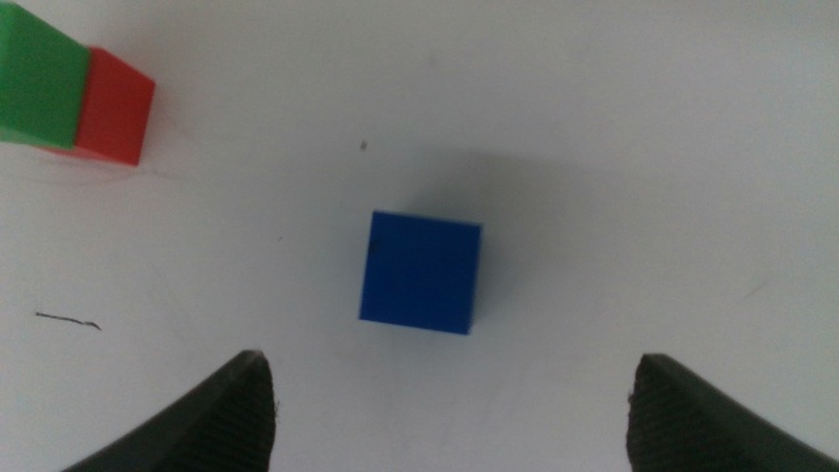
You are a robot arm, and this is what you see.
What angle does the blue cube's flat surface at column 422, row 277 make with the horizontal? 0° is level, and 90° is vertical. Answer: 2°.
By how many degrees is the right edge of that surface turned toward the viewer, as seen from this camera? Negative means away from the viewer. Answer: 6
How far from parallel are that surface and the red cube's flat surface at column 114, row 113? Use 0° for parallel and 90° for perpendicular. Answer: 89°.
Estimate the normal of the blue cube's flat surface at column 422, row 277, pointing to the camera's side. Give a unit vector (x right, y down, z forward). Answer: (-0.11, -0.07, -0.99)
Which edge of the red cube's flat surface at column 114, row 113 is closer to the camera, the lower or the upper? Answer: The upper edge.
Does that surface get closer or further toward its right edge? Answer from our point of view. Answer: Further.
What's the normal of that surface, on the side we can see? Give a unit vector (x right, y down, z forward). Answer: (0.97, 0.21, -0.11)
